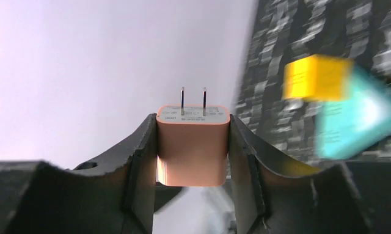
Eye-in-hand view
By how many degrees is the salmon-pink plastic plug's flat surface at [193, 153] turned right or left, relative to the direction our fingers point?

1 degree right

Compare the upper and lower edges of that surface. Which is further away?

The lower edge

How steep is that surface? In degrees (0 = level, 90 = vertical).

75 degrees

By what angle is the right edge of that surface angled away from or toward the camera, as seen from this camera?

0 degrees

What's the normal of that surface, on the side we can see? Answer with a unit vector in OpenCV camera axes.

[0.01, 0.43, -0.90]

